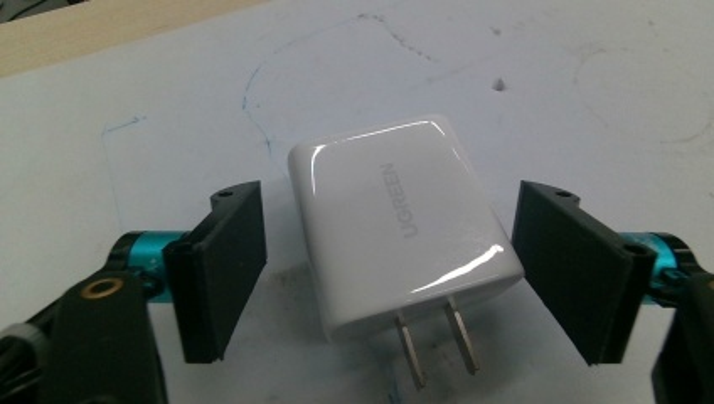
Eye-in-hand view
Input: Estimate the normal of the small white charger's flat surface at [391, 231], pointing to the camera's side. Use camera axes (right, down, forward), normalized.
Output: [-0.01, -0.48, -0.88]
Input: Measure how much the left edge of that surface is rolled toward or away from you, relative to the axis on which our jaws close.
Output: 0 deg.
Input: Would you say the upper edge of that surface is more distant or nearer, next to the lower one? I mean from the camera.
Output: More distant.
